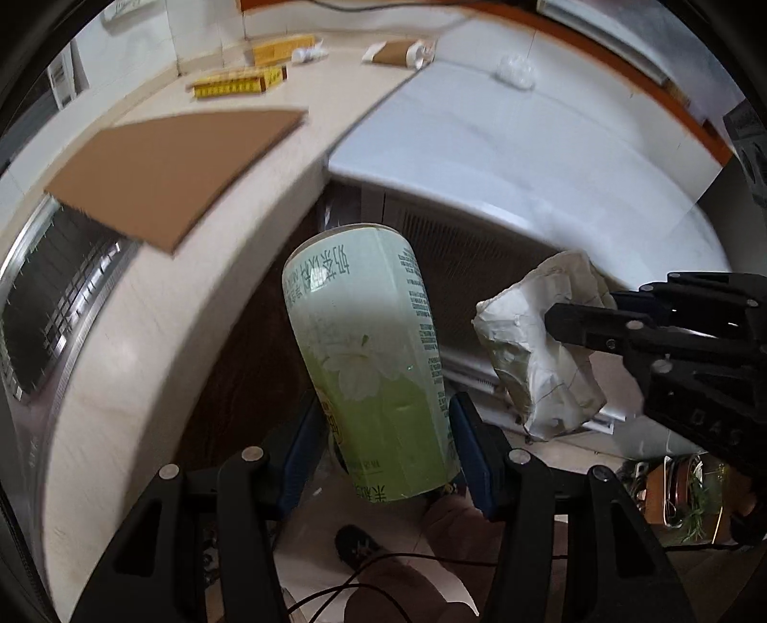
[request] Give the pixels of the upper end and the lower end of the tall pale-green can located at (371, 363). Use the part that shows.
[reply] (339, 226) and (406, 499)
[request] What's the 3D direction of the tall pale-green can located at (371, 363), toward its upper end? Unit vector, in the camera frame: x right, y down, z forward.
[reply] [-0.23, -0.97, 0.04]
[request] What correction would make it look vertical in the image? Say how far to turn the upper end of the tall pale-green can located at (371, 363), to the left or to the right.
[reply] Turn it right by 14°.
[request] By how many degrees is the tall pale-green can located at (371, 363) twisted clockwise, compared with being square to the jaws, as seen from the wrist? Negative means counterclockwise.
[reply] -14
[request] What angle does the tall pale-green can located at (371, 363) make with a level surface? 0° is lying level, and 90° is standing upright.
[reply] 24°.
